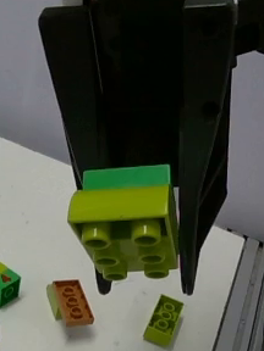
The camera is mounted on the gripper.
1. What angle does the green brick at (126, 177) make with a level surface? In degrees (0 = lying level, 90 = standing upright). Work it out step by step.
Ends: right (169, 174); left (82, 180)
Axis, left to right (right, down, forward): x=0.98, y=-0.07, z=-0.17
Up: x=0.25, y=-0.85, z=-0.47
Result: 23 degrees
